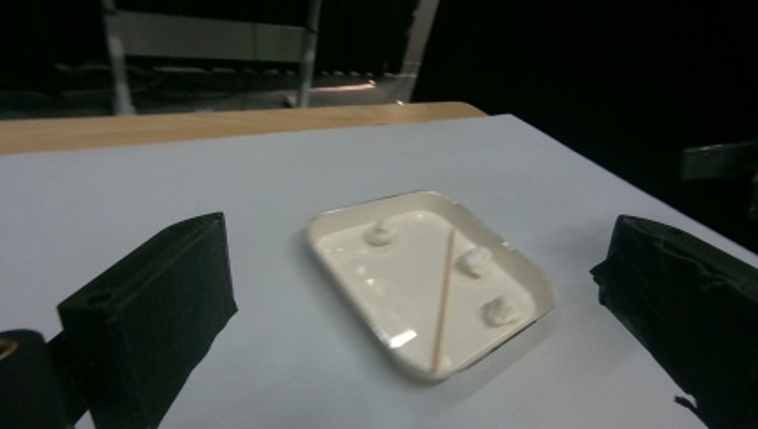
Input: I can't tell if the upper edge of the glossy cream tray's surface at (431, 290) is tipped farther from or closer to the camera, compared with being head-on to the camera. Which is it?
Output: farther
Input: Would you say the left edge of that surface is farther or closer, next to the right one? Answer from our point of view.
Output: closer
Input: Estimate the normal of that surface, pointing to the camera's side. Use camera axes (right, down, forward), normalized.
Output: x=0.22, y=-0.78, z=-0.59
